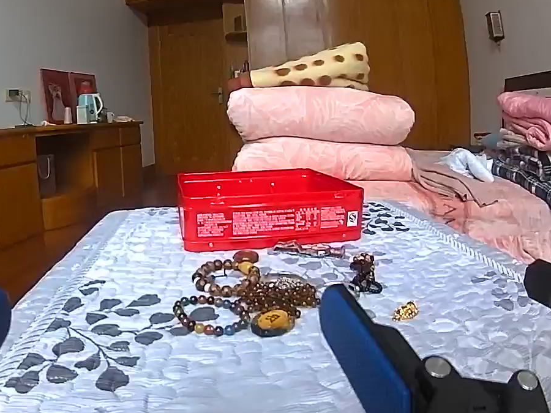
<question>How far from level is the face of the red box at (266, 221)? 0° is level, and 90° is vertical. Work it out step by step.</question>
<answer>Normal (right, down, forward): (0.27, 0.21, -0.94)
Up: (0.03, -0.97, -0.22)
Result: 89 degrees.</answer>
